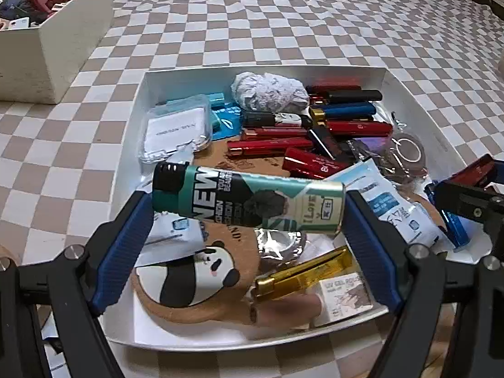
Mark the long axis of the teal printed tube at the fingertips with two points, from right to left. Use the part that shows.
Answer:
x=343, y=211 and x=152, y=183
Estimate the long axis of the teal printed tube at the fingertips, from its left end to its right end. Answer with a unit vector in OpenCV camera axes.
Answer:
x=0.99, y=0.14, z=-0.04
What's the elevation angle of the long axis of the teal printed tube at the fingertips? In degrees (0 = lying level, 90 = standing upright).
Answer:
2 degrees.
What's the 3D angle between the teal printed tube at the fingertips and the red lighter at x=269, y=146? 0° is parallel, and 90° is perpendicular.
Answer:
23 degrees.
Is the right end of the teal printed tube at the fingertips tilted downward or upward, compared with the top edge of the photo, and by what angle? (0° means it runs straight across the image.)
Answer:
Downward by 8 degrees.
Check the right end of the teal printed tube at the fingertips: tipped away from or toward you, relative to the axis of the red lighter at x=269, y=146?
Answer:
Toward me.
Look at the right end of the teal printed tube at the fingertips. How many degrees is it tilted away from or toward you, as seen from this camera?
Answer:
Toward me by 4 degrees.
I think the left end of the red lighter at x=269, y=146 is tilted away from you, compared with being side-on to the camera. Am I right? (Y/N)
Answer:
N
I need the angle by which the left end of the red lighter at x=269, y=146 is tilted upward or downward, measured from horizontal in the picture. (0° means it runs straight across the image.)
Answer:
Downward by 7 degrees.
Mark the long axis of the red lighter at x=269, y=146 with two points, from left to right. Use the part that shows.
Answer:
x=226, y=151 and x=312, y=141
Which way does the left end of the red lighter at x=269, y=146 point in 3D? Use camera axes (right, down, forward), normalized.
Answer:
x=-0.96, y=0.14, z=-0.23
